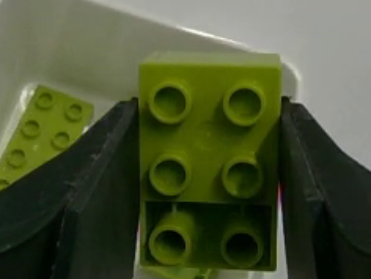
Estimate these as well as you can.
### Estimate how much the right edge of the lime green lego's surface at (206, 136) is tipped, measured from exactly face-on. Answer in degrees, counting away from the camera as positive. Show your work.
Normal (right, down, forward): x=-0.11, y=0.21, z=-0.97
Result: -4

